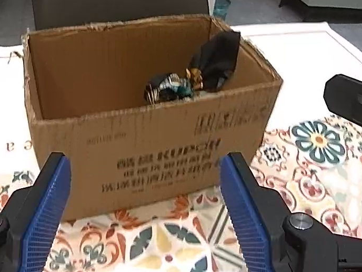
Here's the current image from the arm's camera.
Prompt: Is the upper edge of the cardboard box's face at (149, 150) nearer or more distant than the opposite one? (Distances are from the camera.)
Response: Nearer

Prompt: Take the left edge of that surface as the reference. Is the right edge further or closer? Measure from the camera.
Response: Further

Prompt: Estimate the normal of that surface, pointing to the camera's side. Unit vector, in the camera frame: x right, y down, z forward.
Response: x=0.37, y=0.71, z=-0.60

